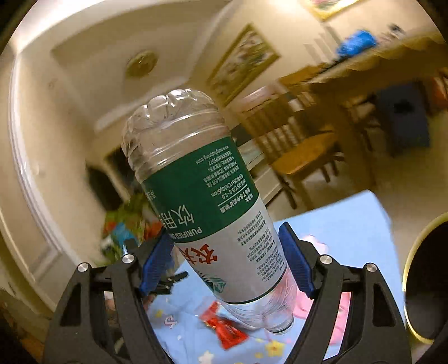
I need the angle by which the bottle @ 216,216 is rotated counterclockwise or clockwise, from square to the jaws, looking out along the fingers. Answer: counterclockwise by 27 degrees
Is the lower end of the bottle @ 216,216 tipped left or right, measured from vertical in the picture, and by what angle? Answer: right by 29 degrees
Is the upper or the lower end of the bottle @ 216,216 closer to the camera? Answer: upper
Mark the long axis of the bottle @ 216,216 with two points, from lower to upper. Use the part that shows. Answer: 286,329 and 156,96
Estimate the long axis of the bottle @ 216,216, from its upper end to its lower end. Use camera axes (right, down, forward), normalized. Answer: x=0.45, y=0.88, z=0.17
